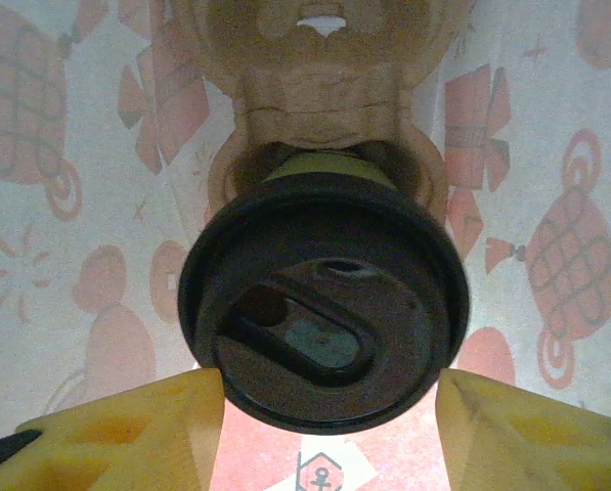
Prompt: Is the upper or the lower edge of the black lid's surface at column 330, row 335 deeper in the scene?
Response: Lower

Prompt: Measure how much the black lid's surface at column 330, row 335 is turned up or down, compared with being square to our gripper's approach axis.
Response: 4 deg down

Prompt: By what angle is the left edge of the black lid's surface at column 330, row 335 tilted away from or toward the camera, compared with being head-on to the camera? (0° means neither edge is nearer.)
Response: 5 deg away

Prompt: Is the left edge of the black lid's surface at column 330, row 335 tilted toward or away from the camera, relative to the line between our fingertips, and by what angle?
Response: 4 deg away

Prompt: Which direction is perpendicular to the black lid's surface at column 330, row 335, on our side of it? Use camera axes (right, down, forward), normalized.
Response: x=-0.12, y=0.51, z=-0.85

